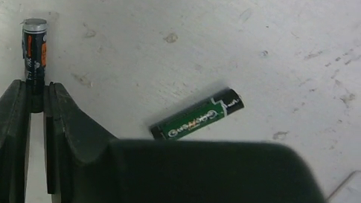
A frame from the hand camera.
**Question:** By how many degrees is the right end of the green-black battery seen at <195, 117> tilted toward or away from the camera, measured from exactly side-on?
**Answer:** away by 3°

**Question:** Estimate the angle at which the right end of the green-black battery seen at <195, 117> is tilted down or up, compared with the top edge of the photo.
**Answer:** up by 26°

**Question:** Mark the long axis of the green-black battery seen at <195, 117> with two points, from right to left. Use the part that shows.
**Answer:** <239, 96> and <153, 137>

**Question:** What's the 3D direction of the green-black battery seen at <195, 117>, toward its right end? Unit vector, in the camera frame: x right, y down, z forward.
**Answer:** [0.88, -0.48, 0.04]

